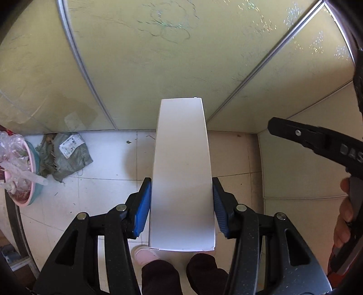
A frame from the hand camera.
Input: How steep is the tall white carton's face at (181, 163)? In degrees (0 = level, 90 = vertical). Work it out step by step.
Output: Normal (right, down, forward): [0.00, -0.52, -0.85]
Up: [0.22, -0.19, -0.96]
Result: 24°
